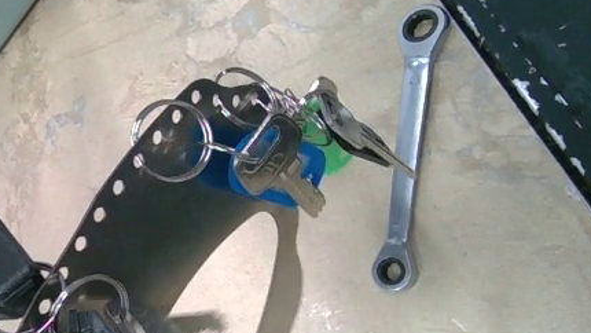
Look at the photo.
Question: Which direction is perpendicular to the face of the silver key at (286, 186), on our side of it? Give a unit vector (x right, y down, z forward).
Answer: [0.65, 0.41, -0.64]

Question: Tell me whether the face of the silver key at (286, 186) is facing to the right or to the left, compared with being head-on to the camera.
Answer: right

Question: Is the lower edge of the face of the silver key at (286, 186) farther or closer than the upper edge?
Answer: farther

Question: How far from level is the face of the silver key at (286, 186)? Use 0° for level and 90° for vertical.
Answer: 83°

